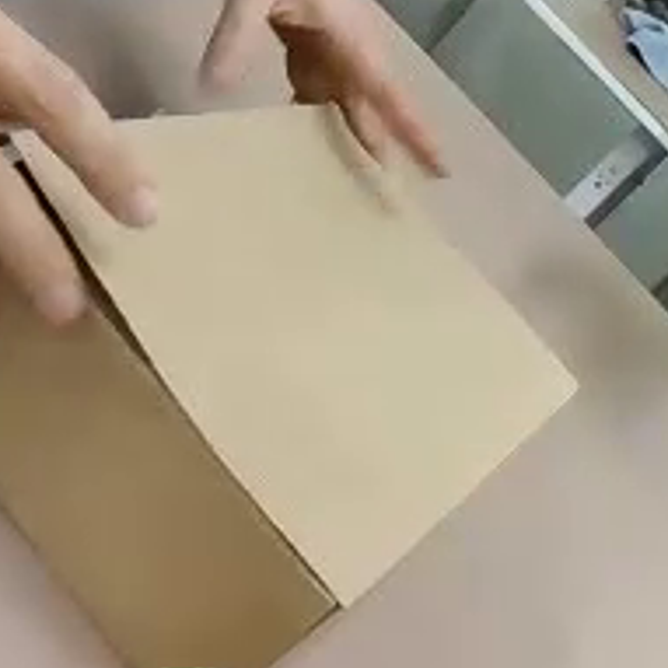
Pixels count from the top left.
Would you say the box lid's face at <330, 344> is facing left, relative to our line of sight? nope
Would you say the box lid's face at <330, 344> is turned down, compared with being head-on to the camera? nope
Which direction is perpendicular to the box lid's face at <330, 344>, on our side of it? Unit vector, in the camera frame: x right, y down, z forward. x=0.62, y=-0.62, z=-0.48
